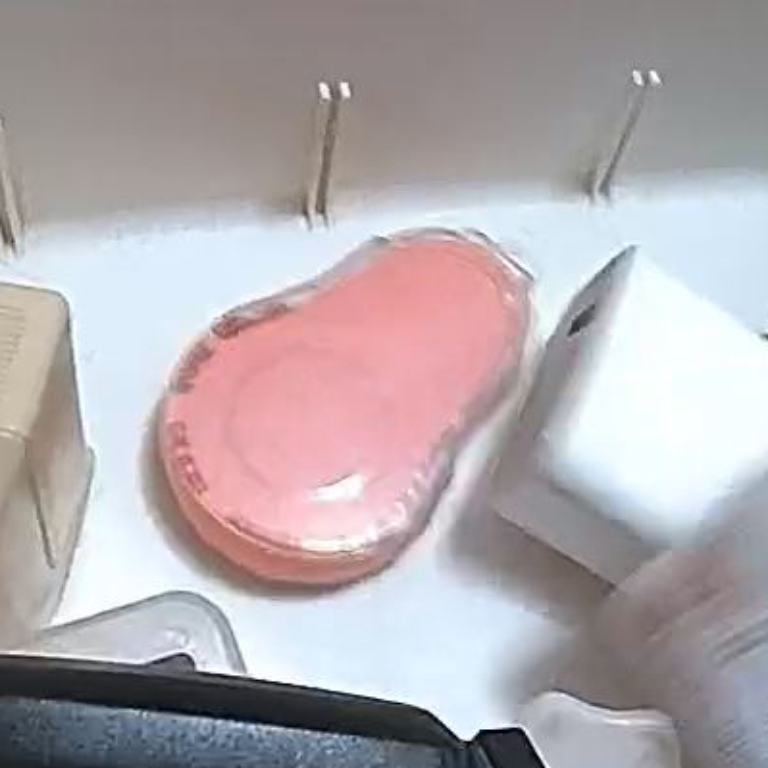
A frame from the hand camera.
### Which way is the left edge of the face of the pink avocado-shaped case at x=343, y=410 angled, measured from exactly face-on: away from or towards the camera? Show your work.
Normal (right, down, forward): x=0.17, y=-0.39, z=-0.91
Result: towards

